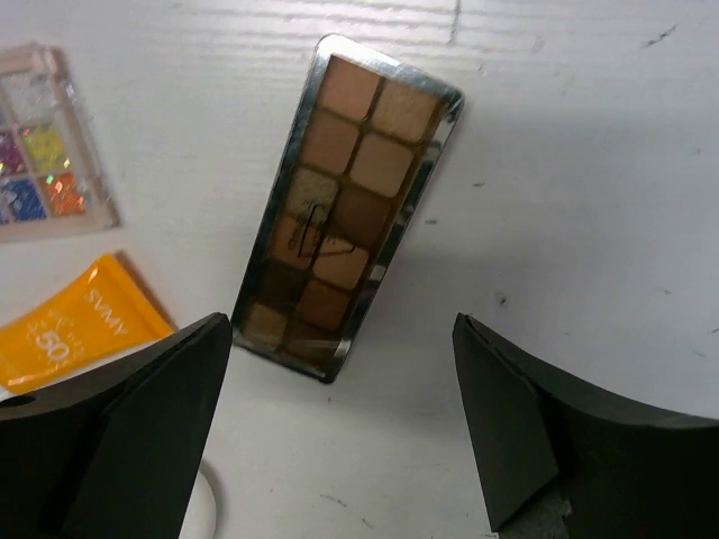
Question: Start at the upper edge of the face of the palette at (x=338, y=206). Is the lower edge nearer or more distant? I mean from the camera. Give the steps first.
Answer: Normal (right, down, forward): [-0.15, 0.37, -0.92]
Result: more distant

